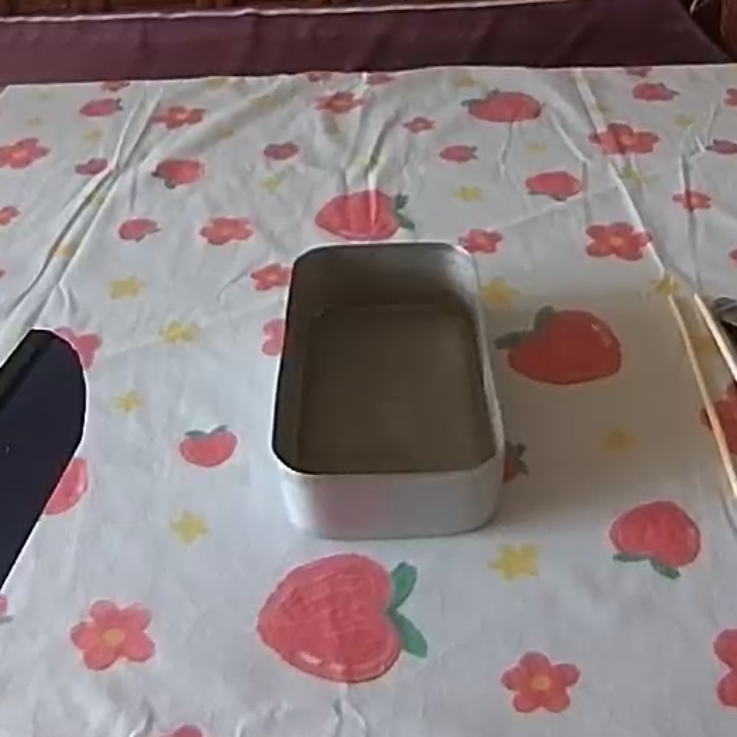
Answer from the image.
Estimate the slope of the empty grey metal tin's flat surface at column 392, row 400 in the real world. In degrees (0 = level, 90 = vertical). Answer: 1 degree
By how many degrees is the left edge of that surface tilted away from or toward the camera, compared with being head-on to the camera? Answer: away by 3 degrees
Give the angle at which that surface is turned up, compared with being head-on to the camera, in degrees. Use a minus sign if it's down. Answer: 45
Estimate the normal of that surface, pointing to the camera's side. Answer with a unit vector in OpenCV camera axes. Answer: x=-0.05, y=-0.73, z=-0.68
